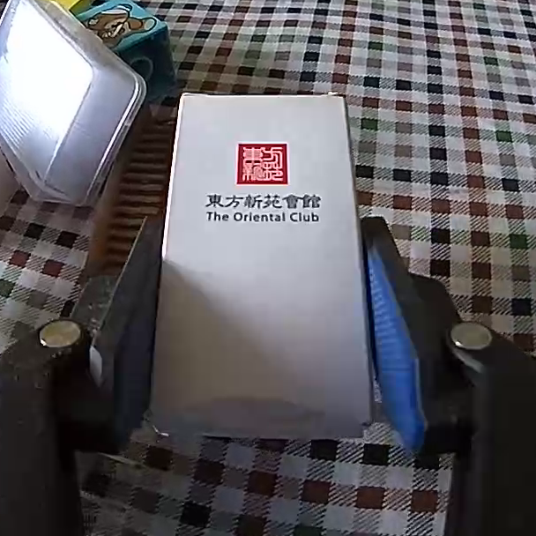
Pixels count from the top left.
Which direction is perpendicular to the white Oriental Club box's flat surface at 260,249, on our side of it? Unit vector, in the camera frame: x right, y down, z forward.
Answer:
x=0.00, y=-0.34, z=-0.94
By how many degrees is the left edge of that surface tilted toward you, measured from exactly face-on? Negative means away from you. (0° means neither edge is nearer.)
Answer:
-1
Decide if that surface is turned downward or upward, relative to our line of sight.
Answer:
Up.
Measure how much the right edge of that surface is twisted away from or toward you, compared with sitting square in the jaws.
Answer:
Toward by 1 deg.
